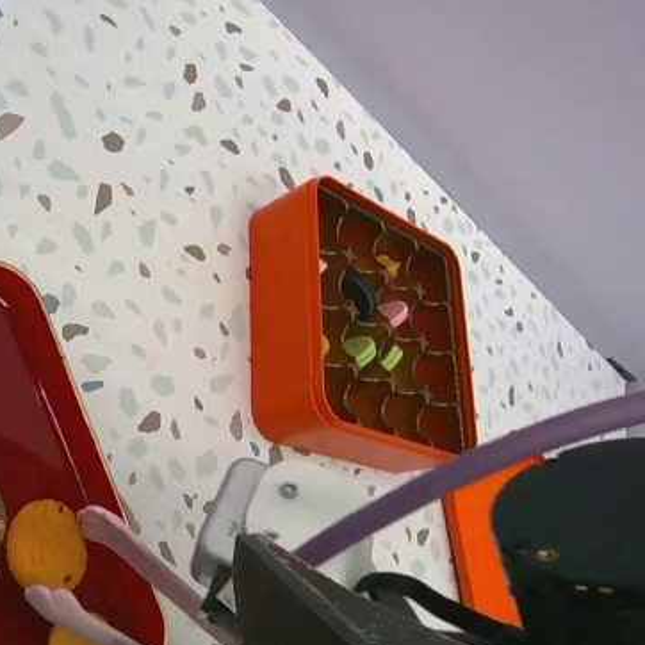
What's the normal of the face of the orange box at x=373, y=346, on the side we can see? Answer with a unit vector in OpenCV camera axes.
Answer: (0.78, -0.26, -0.57)
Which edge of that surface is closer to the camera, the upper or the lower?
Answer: the lower edge
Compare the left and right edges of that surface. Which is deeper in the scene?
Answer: the right edge
